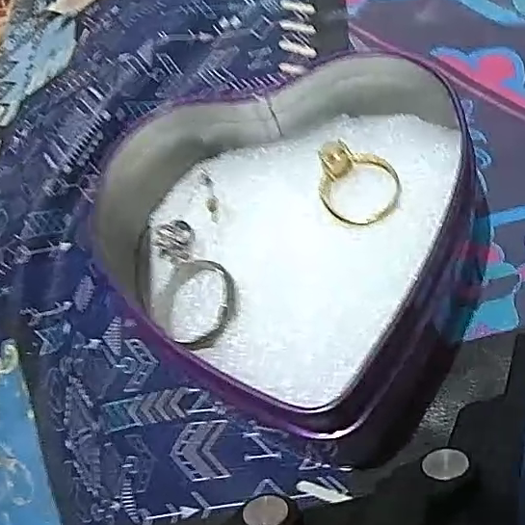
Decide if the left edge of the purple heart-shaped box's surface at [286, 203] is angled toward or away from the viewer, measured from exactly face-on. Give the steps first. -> Normal (right, down, forward): x=-0.40, y=-0.56, z=-0.73
Result: Away from the viewer
